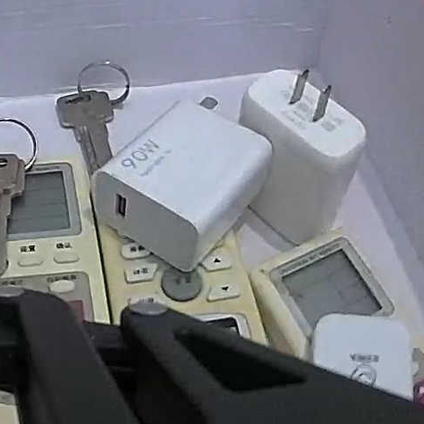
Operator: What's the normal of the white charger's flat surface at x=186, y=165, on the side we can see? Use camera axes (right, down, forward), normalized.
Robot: x=0.16, y=-0.62, z=-0.77
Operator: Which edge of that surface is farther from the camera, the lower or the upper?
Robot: upper
